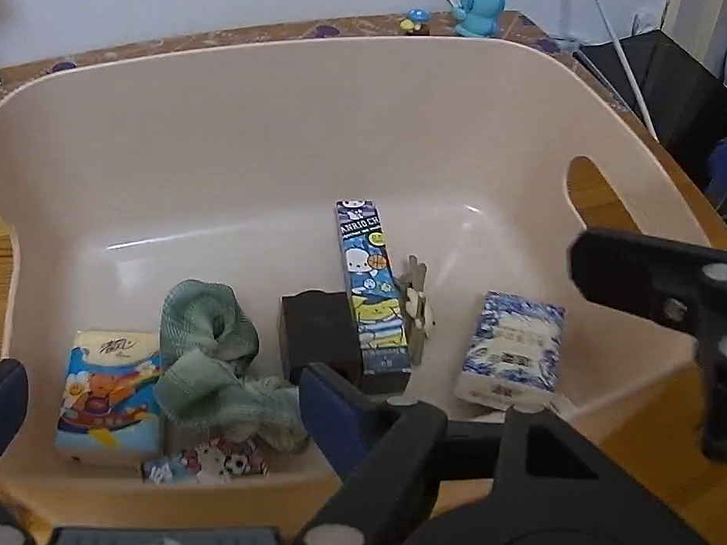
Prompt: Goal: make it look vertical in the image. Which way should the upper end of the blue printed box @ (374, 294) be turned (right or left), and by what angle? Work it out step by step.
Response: Ends: upper (354, 198); lower (390, 392)
Result: Turn it right by 10 deg.

